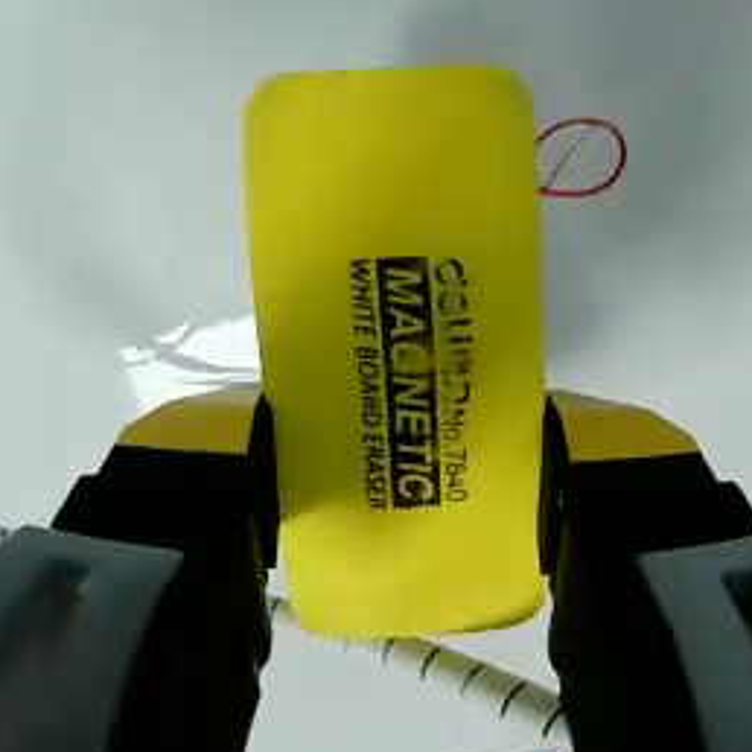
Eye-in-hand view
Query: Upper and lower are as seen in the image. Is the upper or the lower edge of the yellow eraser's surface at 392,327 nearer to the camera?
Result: the upper edge
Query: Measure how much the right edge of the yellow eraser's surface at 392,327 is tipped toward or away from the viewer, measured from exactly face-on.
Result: 0°
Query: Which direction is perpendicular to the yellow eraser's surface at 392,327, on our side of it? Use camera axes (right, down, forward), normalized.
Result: (-0.03, 0.25, -0.97)
